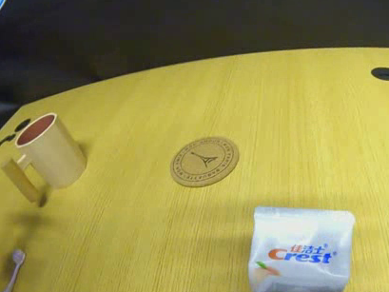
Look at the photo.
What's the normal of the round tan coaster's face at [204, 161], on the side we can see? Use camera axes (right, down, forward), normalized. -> [-0.31, -0.74, -0.59]
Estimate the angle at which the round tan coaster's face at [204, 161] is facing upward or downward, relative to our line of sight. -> 48 degrees up
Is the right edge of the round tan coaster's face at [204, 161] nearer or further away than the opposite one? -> nearer
